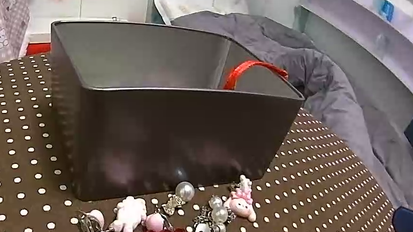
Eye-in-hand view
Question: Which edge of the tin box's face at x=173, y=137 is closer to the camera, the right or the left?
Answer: The left edge.

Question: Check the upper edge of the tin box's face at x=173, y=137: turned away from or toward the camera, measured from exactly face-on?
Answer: Toward the camera.

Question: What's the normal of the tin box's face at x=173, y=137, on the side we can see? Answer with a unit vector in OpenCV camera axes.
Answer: [0.50, 0.57, -0.65]

